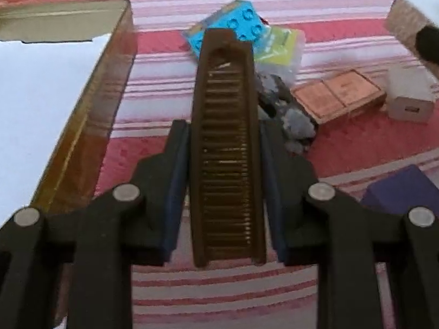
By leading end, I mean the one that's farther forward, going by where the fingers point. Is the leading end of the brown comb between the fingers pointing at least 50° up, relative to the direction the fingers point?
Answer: no
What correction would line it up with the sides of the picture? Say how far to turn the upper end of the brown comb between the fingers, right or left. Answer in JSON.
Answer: {"turn": "right", "degrees": 2}
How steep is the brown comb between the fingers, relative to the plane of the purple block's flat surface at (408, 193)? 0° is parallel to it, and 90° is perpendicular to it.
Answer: 20°
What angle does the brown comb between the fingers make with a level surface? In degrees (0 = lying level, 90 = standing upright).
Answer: 20°
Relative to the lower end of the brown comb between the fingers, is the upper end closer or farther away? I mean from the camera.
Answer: farther away
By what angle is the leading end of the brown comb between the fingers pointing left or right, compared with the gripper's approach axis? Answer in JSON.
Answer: {"direction": "left", "degrees": 1}
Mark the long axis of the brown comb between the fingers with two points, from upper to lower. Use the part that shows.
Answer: (222, 27) and (228, 267)
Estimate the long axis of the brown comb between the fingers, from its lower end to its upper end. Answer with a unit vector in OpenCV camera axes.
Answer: (-0.01, -0.93, 0.37)
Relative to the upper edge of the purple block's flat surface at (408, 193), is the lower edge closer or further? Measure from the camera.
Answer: closer
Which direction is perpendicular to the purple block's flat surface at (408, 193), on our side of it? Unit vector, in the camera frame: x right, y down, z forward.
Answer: (-0.02, -0.66, -0.75)
